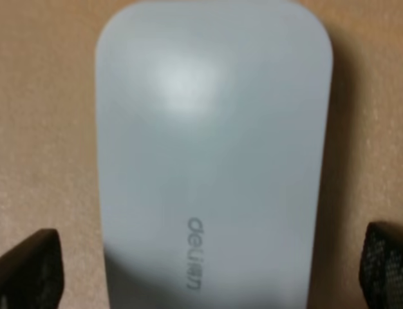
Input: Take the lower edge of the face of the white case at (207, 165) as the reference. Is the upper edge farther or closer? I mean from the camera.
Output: closer
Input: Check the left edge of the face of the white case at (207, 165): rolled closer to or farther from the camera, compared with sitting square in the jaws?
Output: farther from the camera
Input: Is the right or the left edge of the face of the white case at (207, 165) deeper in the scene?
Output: the left edge
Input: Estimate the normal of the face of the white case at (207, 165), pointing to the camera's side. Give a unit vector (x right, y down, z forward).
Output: x=-0.21, y=0.25, z=-0.94
